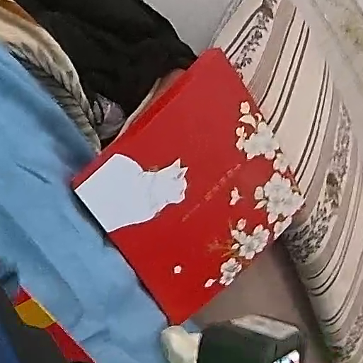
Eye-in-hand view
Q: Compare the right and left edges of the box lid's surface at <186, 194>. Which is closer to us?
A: the left edge
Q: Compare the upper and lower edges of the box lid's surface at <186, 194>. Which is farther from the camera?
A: the lower edge
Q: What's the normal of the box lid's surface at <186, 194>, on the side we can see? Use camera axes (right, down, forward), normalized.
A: x=0.38, y=0.24, z=-0.89
